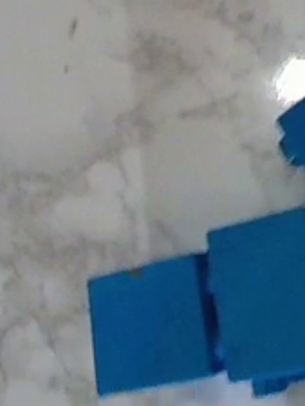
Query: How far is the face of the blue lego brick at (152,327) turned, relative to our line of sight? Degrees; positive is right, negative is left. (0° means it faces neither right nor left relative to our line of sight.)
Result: -36
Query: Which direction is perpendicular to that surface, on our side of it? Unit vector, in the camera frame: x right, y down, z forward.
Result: x=-0.59, y=-0.02, z=-0.81
